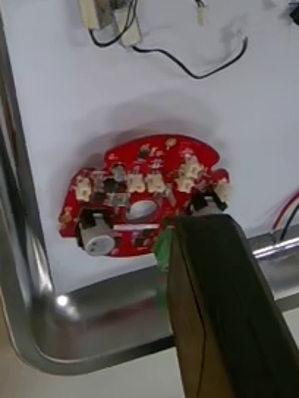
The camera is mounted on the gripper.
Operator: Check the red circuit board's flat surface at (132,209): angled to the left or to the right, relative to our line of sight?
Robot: Right.
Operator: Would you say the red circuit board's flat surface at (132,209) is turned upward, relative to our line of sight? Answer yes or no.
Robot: No.
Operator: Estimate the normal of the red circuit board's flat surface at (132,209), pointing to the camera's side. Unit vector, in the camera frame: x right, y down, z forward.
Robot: [0.32, 0.74, -0.60]
